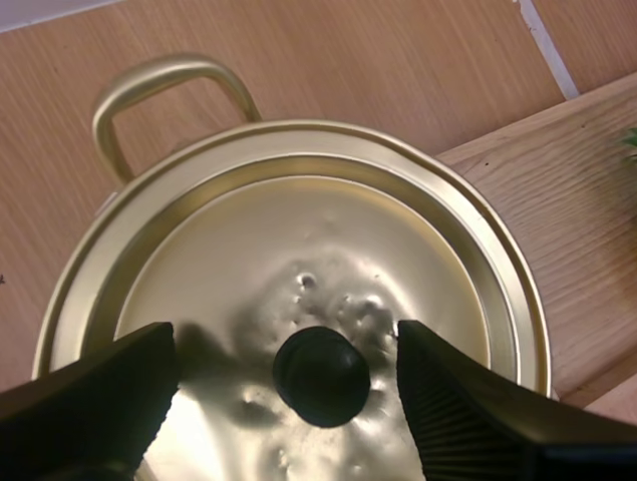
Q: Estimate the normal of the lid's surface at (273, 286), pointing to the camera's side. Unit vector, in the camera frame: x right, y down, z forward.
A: x=0.12, y=-0.20, z=-0.97
